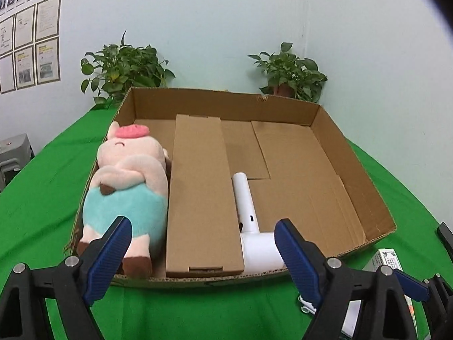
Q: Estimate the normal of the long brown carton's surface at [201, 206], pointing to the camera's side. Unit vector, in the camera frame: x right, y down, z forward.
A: [0.21, -0.67, -0.71]
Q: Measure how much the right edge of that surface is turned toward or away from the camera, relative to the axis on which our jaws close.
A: 7° away from the camera
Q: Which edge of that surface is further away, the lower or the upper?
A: The upper edge
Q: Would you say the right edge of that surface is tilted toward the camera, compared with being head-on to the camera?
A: No
